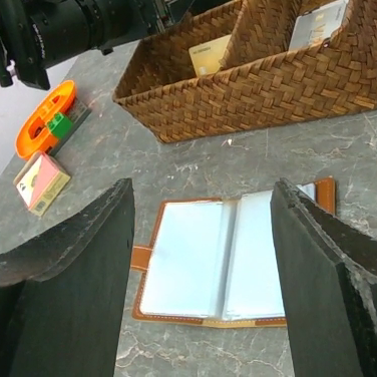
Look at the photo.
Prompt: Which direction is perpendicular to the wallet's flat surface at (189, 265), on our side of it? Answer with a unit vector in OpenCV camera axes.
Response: (-0.28, -0.55, -0.79)

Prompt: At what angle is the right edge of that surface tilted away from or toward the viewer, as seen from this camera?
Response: 18° toward the viewer

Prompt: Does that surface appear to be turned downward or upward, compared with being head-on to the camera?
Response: upward

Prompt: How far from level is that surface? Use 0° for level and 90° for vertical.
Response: 22°

